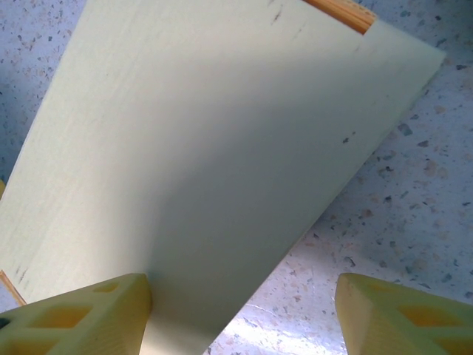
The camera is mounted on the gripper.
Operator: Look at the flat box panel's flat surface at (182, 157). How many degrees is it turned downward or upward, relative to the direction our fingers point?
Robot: Up by 21°
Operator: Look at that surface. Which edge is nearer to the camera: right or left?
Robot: Right
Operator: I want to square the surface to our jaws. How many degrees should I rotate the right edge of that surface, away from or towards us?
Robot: Turn it away from us by 18°
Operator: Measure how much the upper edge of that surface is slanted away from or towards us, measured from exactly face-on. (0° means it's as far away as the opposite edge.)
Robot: Towards by 2°
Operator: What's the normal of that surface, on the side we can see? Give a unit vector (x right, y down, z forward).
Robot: (-0.33, 0.09, -0.94)
